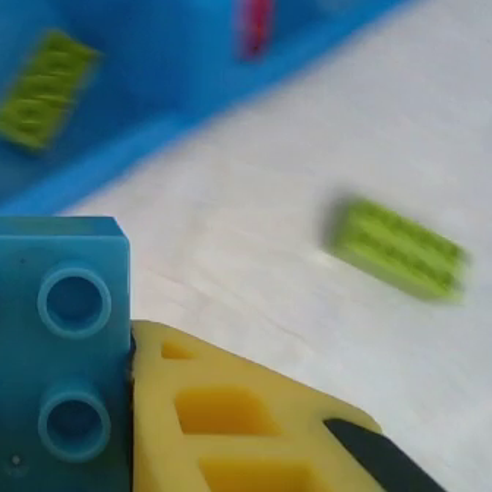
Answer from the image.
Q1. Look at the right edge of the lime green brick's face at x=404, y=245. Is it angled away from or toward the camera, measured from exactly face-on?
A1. Away from the camera

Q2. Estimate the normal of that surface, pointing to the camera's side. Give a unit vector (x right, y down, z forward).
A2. [0.42, -0.06, -0.91]

